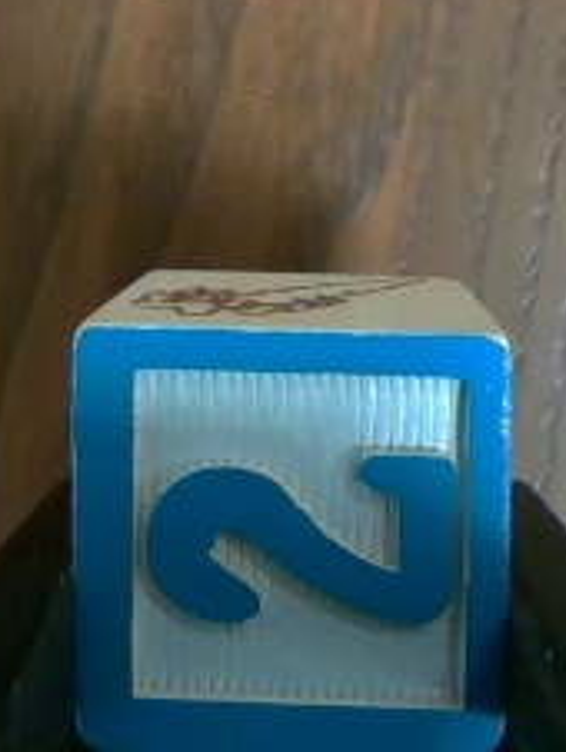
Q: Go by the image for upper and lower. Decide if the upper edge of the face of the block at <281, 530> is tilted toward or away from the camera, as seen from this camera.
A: Toward the camera
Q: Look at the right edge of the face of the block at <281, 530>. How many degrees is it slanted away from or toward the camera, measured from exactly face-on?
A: Toward the camera by 3 deg
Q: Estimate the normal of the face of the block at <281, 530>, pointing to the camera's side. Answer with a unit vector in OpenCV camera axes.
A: [-0.04, 0.23, -0.97]
